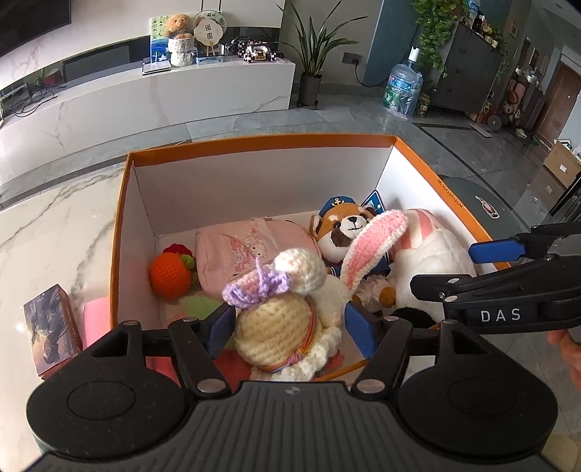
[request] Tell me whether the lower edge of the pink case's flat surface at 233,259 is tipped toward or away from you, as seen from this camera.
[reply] toward me
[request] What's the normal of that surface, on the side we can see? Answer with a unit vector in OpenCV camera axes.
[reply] [0.18, -0.65, -0.74]
